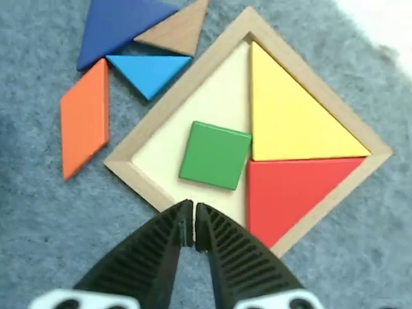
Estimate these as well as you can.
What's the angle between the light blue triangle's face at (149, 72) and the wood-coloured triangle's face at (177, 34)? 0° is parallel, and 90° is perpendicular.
4°
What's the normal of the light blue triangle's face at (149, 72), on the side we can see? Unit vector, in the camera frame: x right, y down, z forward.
x=0.03, y=0.11, z=-0.99
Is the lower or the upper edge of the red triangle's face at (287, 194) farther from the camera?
lower
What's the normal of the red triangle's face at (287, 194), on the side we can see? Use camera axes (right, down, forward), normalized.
x=-0.02, y=0.18, z=-0.98
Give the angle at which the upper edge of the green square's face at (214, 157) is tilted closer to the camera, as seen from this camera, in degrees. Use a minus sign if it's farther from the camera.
8
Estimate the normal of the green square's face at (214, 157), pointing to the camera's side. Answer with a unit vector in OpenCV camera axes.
x=-0.05, y=0.13, z=-0.99
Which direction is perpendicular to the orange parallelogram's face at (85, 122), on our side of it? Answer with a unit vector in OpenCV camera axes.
x=-0.02, y=0.15, z=-0.99
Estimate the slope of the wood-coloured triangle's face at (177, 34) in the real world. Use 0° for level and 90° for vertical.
1°
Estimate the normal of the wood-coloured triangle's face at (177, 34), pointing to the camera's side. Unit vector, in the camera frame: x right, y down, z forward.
x=-0.01, y=0.17, z=-0.99
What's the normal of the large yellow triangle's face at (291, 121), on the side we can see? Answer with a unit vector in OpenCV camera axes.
x=-0.03, y=0.14, z=-0.99
